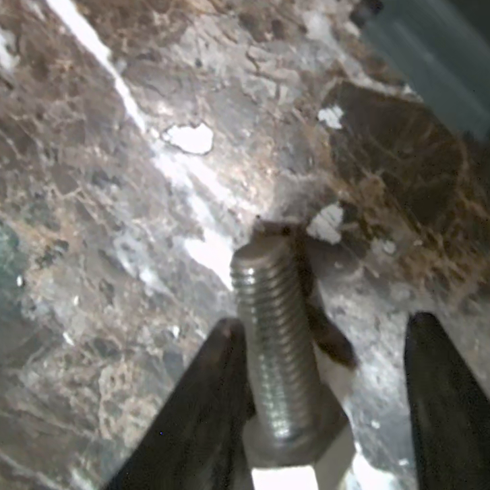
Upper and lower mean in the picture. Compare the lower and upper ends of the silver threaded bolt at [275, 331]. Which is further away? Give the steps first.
Ends: lower [299, 438]; upper [255, 239]
Axis, upper to lower (right, down, forward): (0.25, 0.93, 0.26)
Result: Lower.

